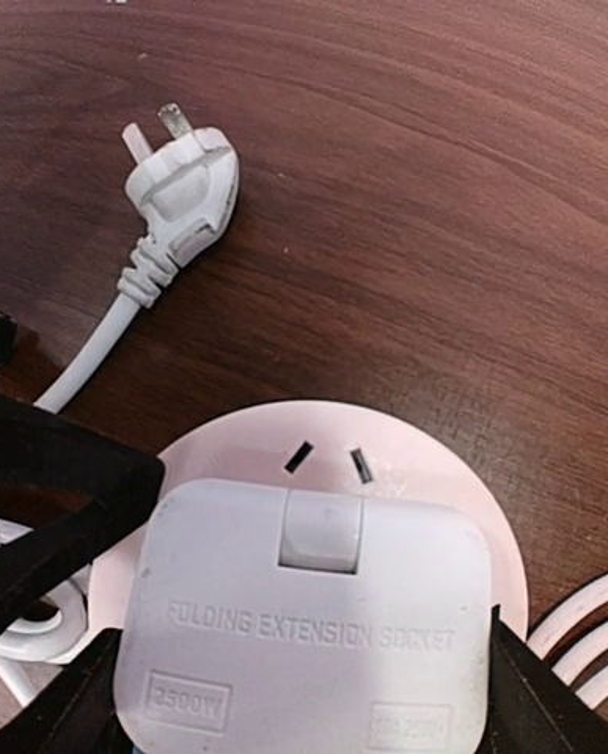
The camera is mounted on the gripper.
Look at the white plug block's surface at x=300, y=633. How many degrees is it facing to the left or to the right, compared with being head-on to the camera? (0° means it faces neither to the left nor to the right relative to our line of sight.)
0°
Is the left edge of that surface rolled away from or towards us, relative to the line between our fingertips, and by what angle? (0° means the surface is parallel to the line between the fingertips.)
towards us by 1°
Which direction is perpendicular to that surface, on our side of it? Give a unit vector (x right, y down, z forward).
[0.01, -0.57, -0.82]
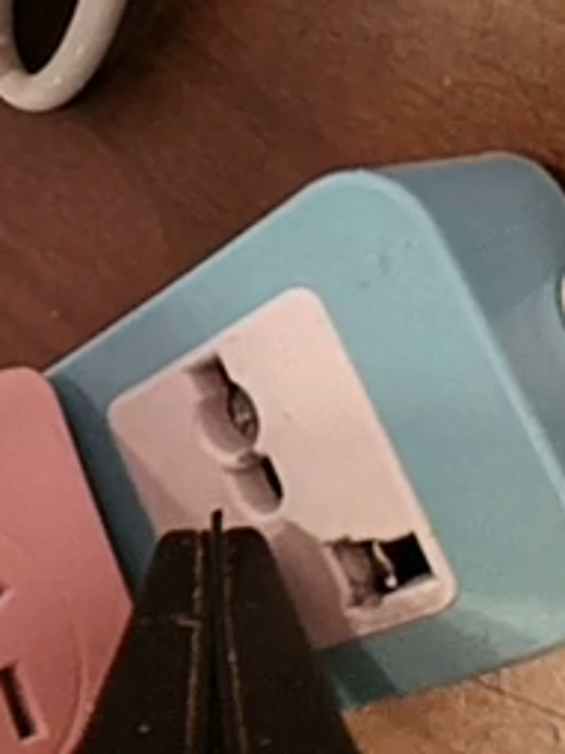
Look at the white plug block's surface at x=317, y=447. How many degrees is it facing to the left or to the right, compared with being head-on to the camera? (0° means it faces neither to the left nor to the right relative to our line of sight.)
to the left by 36°
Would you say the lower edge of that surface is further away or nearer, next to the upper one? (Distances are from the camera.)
further away
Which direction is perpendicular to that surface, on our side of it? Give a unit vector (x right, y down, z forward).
[-0.59, 0.18, -0.78]
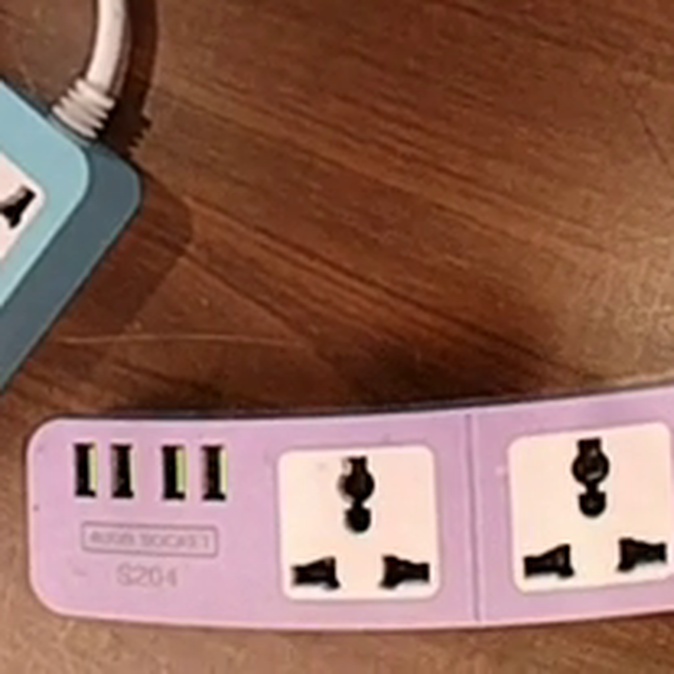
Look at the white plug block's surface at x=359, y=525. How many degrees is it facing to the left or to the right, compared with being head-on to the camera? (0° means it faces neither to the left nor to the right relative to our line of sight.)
to the left by 12°
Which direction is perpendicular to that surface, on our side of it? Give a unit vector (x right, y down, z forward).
[-0.22, -0.01, -0.98]
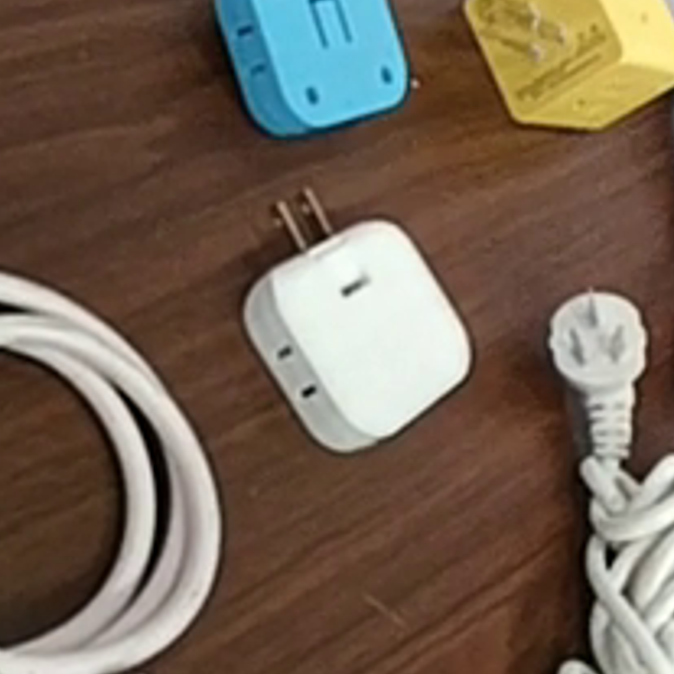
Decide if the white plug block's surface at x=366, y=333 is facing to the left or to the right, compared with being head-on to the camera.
to the right
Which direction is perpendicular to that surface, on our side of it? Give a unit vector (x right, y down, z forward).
[0.60, -0.37, -0.71]
